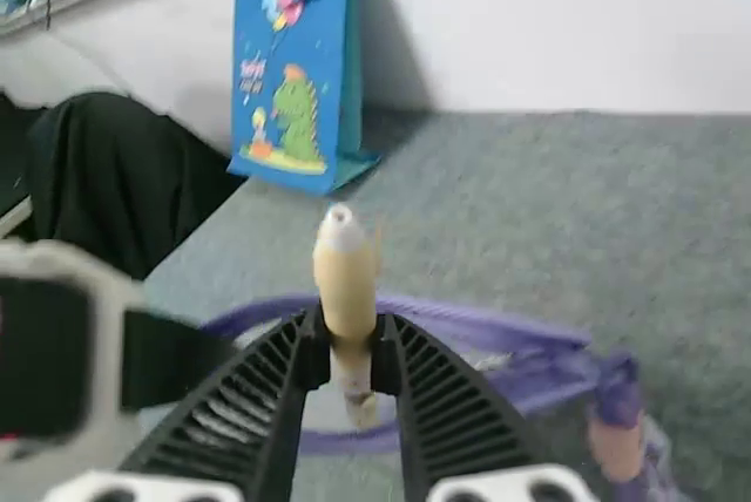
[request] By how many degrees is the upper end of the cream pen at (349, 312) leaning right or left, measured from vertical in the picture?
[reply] 6 degrees left
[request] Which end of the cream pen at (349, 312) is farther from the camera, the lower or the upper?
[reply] Lower
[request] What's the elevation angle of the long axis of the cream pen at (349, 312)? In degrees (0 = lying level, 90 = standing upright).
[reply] 67 degrees
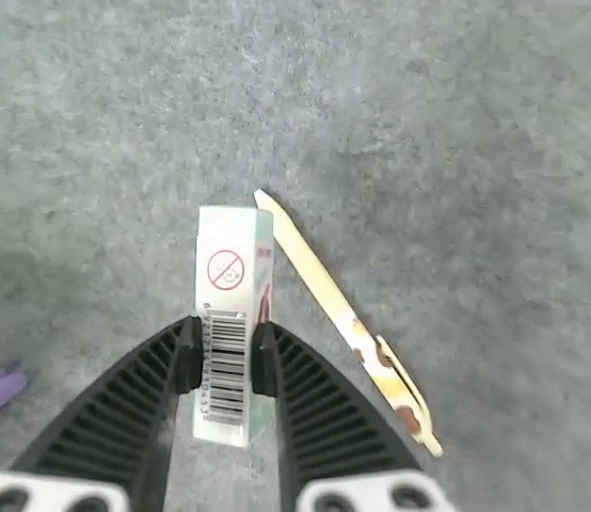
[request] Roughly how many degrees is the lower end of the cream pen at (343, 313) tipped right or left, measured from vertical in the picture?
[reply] 36 degrees right
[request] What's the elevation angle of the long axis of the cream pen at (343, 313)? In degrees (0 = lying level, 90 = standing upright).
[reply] 1 degree
